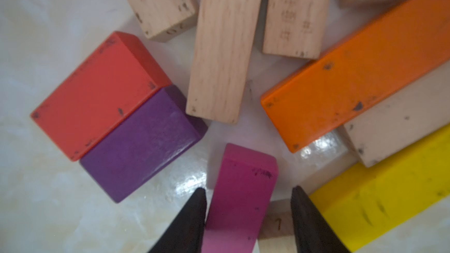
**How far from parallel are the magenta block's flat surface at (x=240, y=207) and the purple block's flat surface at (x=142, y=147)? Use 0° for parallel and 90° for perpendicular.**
3°

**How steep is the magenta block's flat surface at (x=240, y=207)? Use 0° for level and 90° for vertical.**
3°

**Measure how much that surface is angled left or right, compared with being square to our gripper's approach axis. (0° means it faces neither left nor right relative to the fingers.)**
0°

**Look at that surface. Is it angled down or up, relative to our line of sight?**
down

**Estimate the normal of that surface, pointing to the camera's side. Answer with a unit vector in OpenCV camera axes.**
x=-0.12, y=0.30, z=-0.95

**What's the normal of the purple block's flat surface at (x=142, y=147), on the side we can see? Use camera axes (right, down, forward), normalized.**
x=-0.17, y=0.32, z=-0.93

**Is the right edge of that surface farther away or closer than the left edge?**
closer

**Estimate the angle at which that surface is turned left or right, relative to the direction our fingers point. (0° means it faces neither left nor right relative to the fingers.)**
3° left

